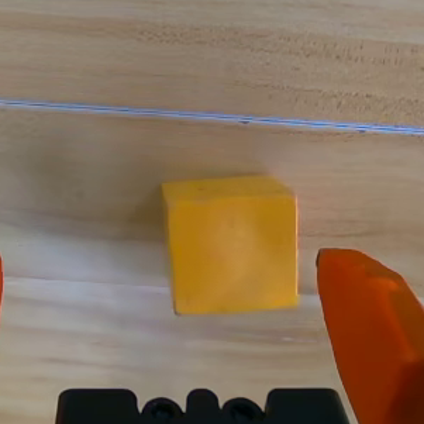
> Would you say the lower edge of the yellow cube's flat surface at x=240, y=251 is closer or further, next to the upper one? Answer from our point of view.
Further.
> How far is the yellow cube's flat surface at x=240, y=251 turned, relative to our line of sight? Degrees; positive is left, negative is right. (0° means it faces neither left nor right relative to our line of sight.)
-10
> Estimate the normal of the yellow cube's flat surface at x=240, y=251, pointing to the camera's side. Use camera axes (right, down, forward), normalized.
x=0.13, y=0.22, z=-0.97
